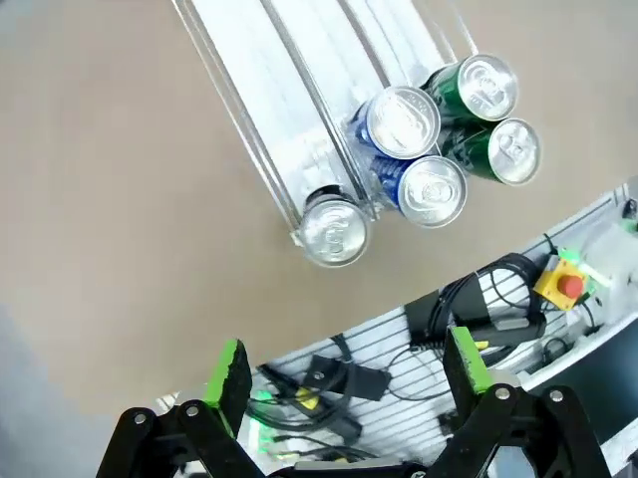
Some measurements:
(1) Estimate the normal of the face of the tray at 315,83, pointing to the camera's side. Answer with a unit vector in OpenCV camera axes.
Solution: [0.05, 0.24, -0.97]
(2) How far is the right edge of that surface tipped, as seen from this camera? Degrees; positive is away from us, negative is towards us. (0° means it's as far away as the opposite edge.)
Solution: 2
